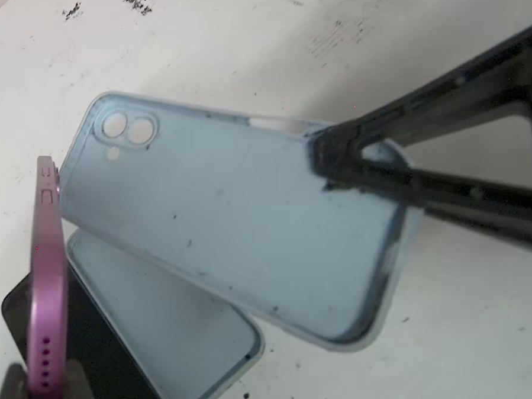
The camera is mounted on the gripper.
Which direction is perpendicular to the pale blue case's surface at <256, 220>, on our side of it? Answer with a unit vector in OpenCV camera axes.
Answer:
x=-0.04, y=-0.30, z=-0.95
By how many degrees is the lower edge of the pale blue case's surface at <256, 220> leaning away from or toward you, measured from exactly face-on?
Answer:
Toward me by 15°.
